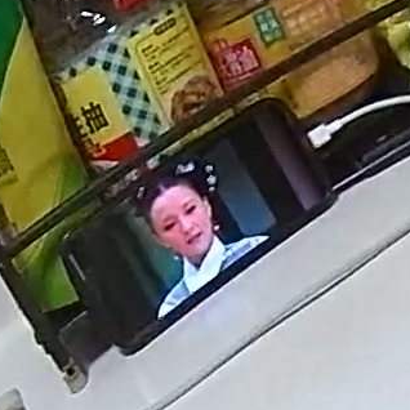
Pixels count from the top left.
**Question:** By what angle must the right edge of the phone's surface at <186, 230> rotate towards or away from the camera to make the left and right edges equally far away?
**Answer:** Turn it 7 degrees towards the camera

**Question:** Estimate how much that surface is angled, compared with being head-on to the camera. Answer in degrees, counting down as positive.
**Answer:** -5

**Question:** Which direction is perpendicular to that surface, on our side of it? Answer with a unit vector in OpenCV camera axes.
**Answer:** (0.15, -0.10, -0.98)

